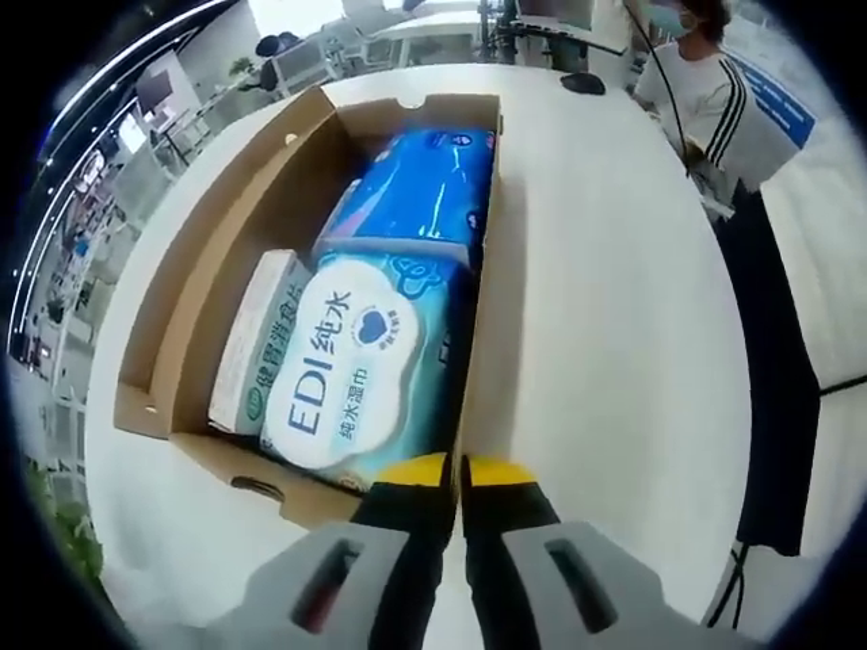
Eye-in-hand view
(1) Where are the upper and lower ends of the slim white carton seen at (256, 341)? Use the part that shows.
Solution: (293, 251) and (232, 435)
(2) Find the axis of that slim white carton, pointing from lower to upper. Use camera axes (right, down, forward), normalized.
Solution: x=0.18, y=-0.91, z=0.37
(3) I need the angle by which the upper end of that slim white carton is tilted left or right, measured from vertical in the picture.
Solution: 18 degrees right
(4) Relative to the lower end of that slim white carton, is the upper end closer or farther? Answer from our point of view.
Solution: farther
